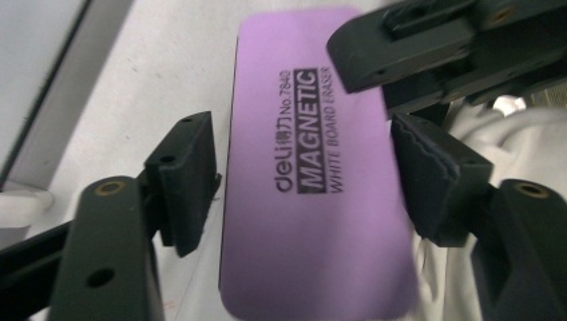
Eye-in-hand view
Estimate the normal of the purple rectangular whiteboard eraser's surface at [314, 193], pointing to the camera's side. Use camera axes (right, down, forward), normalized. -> (-0.06, -0.26, -0.96)
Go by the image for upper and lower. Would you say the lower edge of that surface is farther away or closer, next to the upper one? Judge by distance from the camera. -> closer
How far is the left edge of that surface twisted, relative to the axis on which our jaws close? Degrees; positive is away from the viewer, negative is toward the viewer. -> 3
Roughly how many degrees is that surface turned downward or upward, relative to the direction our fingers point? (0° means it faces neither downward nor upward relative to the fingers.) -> up by 32°
